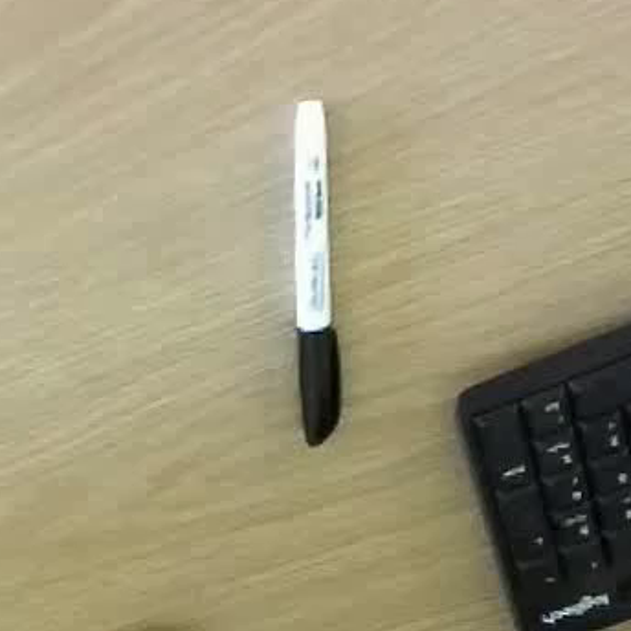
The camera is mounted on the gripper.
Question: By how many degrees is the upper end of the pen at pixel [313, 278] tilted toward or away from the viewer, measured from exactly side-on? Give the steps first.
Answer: Ends: upper [304, 101]; lower [322, 444]
Axis, lower to upper (right, down, forward): x=-0.07, y=-0.93, z=-0.36
Result: toward by 20 deg

